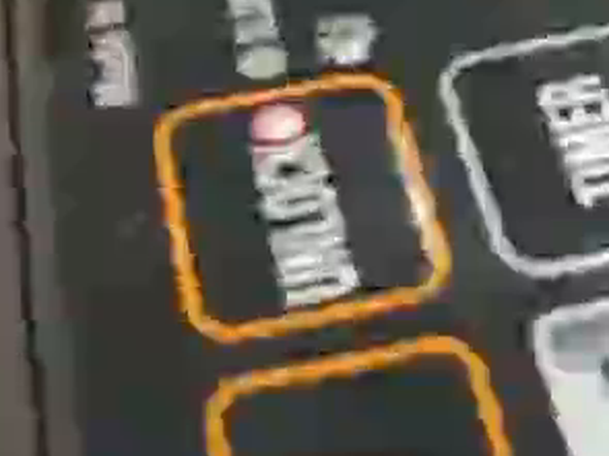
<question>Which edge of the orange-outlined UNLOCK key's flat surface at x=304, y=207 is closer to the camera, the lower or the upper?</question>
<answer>Lower</answer>
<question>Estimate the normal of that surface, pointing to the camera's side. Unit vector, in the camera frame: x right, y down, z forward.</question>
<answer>x=-0.13, y=-0.65, z=-0.75</answer>
